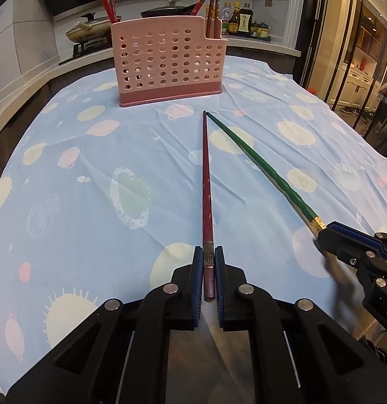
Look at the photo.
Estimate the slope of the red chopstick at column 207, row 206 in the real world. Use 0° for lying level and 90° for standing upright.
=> 3°.
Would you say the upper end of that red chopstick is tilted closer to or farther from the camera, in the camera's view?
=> Farther.
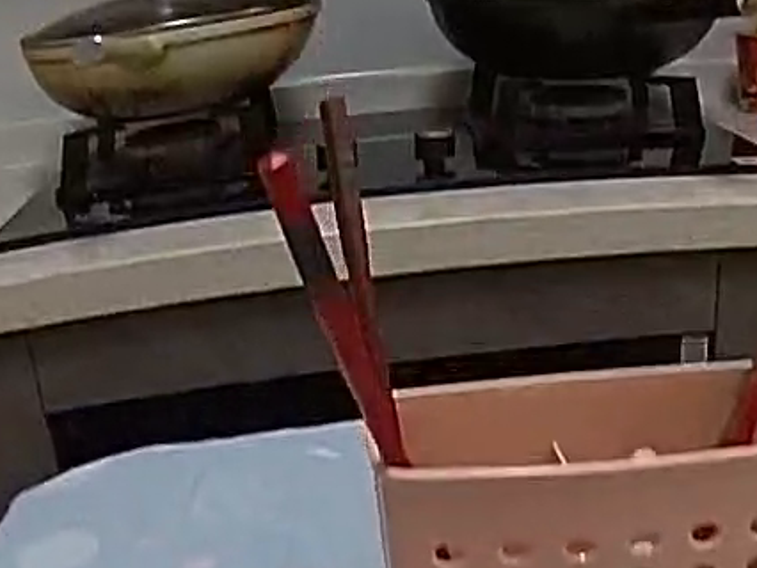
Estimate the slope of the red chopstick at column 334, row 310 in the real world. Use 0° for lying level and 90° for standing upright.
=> 68°.
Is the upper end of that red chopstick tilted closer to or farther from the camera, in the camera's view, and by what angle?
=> Closer by 35°.
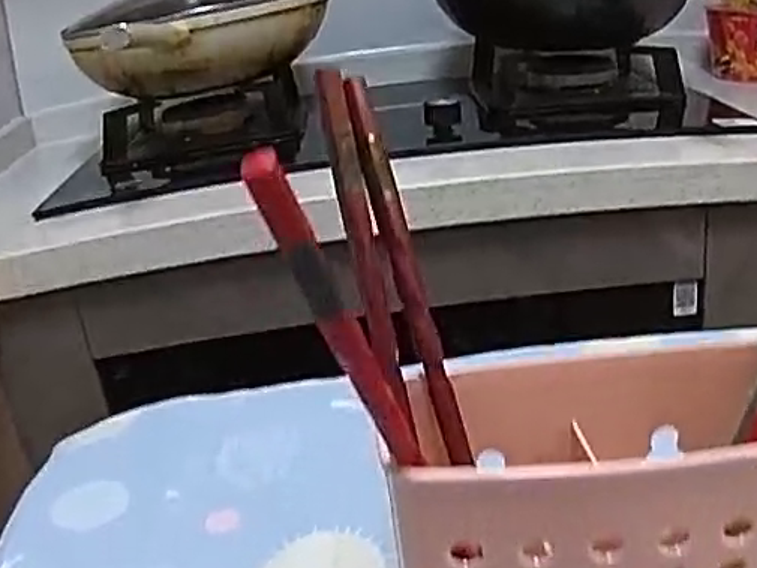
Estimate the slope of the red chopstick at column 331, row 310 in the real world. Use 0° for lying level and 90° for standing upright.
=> 67°.
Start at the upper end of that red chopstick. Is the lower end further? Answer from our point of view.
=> Yes.
